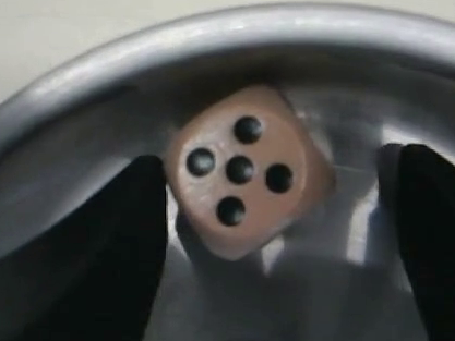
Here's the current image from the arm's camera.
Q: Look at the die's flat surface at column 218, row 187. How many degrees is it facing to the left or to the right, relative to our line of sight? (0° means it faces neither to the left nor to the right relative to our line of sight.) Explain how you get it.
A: Normal (right, down, forward): x=-0.14, y=0.07, z=-0.99
Result: Left by 9 degrees
